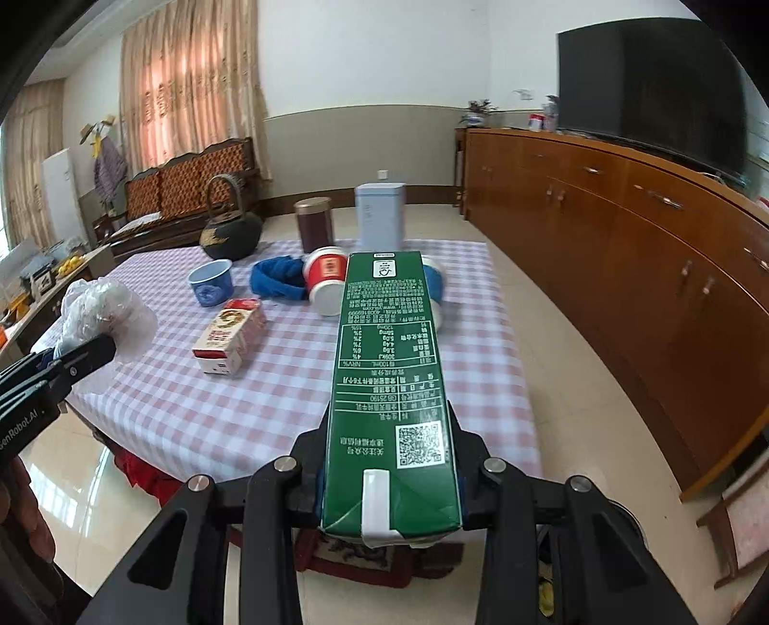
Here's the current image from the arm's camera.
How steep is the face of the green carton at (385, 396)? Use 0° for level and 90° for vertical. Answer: 10 deg.
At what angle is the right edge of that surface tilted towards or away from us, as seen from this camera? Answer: 3 deg towards us.
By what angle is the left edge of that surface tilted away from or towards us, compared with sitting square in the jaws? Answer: 3 deg away from us.
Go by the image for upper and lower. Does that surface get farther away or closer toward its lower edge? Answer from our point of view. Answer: Closer.
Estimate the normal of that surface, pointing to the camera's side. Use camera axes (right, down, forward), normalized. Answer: [-0.05, -0.72, -0.70]
